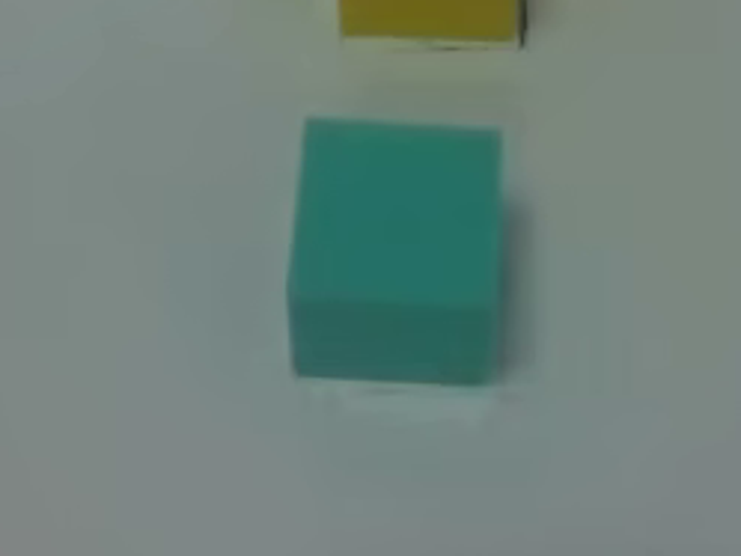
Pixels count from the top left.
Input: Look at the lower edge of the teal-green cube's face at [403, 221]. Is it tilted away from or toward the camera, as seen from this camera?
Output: toward
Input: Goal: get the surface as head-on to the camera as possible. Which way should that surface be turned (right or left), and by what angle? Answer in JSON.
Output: {"turn": "left", "degrees": 3}
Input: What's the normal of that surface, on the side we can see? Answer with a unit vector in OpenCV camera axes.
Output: [0.03, -0.44, -0.90]
